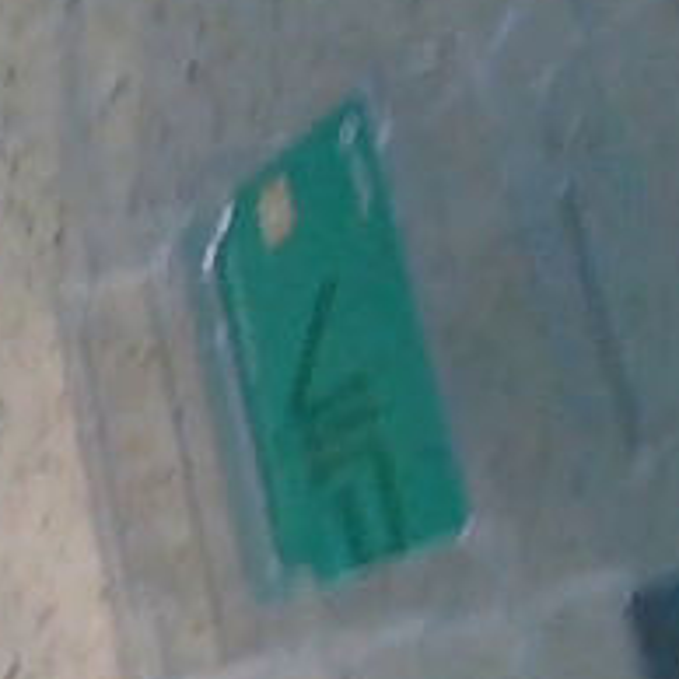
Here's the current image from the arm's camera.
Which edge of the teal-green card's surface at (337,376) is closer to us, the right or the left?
Right.
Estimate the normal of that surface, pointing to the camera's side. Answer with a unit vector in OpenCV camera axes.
[-0.70, -0.09, -0.71]
